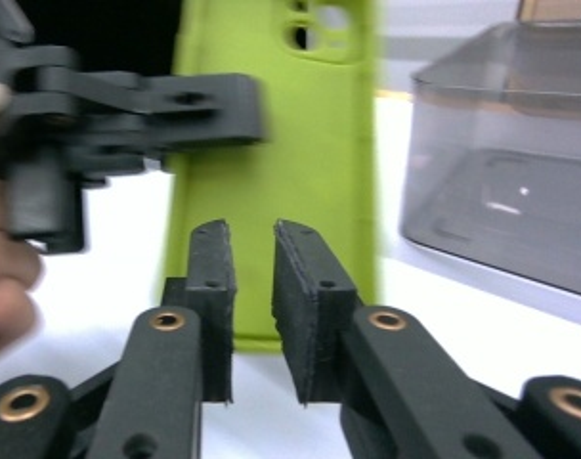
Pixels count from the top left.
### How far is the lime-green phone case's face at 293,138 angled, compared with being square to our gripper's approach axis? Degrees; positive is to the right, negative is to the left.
4

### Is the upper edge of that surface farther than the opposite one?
yes

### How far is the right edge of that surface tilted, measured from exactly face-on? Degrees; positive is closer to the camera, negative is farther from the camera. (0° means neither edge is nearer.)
-15

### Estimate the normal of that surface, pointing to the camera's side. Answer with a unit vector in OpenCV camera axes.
[0.23, -0.27, -0.94]

